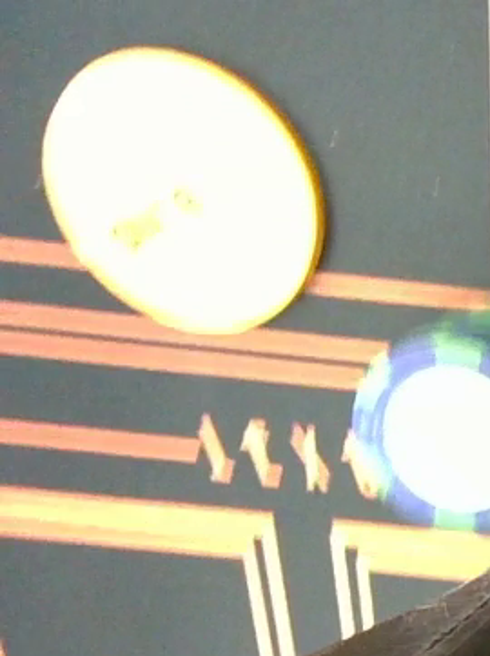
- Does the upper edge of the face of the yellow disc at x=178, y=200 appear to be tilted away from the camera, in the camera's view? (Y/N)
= N
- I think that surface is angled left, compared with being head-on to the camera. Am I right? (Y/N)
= Y
